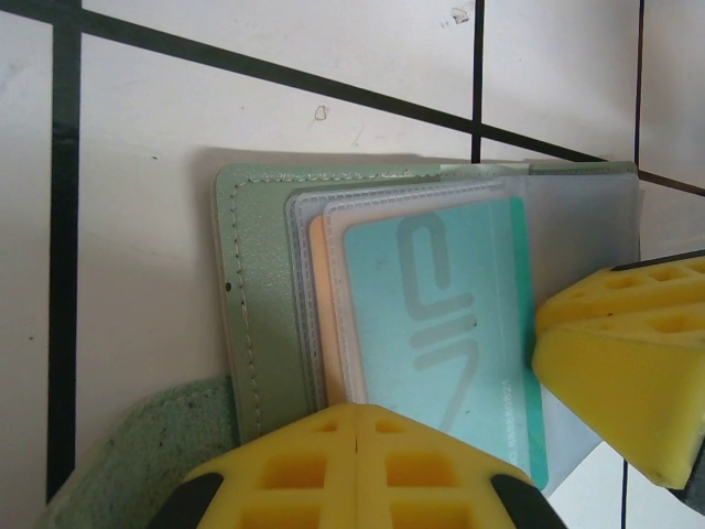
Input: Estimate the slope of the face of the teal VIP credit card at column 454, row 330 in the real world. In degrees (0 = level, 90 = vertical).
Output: 1°.
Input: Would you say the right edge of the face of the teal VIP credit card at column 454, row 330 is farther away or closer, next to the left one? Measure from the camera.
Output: Farther away.
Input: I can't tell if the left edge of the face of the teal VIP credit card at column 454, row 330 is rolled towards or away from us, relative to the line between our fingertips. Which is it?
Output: Towards.
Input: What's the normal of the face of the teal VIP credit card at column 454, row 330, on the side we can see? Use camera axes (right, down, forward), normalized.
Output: [0.56, 0.00, -0.83]
